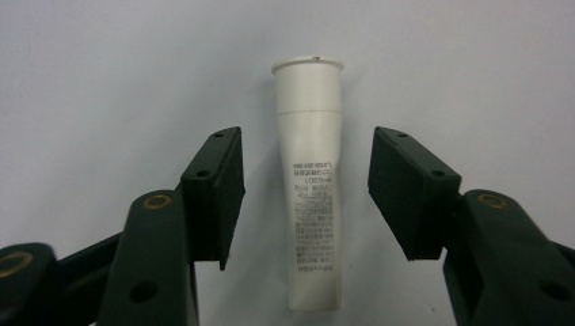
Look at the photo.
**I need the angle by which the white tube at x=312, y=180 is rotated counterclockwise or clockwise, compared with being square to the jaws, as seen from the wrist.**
counterclockwise by 4 degrees

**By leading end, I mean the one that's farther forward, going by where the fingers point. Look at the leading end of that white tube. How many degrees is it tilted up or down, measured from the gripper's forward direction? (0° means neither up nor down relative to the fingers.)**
up by 75 degrees

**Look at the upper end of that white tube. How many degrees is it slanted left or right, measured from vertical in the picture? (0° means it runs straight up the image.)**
left by 3 degrees

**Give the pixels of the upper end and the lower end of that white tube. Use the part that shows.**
x=305, y=57 and x=319, y=309

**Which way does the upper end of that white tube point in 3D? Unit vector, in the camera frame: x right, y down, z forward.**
[-0.06, -1.00, -0.04]

